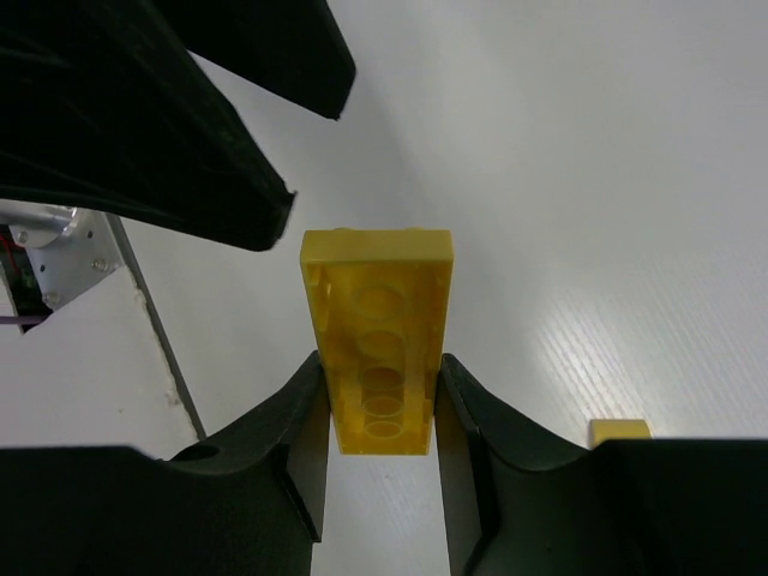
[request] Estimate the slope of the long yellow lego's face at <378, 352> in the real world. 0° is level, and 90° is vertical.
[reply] 50°
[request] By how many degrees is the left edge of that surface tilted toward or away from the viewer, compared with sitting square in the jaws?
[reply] 1° away
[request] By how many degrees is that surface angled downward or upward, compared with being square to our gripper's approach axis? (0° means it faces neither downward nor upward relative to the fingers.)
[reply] 4° up
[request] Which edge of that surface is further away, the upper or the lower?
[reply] Lower
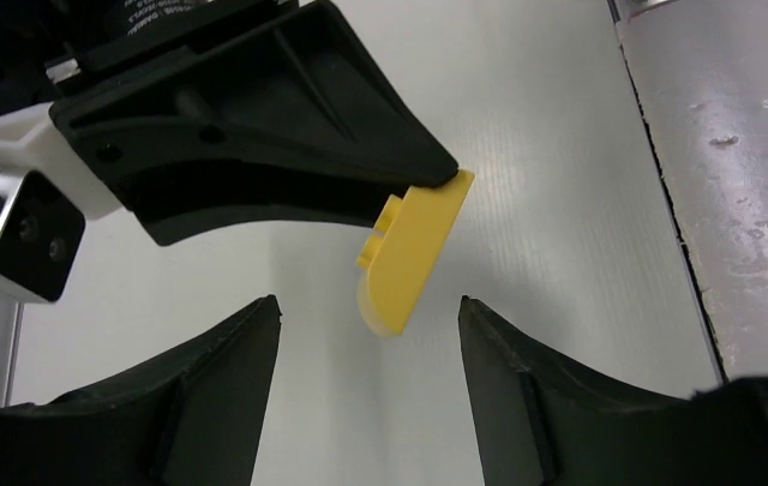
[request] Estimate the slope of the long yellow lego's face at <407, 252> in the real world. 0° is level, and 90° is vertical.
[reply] 29°
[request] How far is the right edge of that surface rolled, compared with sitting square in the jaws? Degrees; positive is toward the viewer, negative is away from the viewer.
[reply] -6
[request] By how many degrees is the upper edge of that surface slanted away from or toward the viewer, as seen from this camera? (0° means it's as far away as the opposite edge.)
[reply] 13° away
